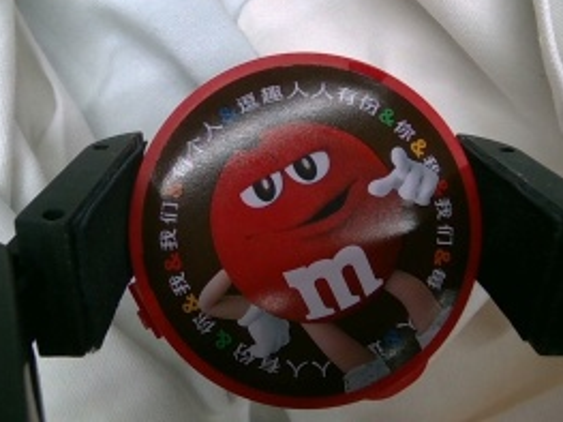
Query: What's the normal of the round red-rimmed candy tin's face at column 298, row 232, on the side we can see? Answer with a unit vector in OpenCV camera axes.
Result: (0.05, 0.01, -1.00)
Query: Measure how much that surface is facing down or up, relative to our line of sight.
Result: 3° down
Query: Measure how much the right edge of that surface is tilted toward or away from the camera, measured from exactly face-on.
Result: 5° away
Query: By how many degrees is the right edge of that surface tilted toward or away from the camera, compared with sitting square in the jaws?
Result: 1° away
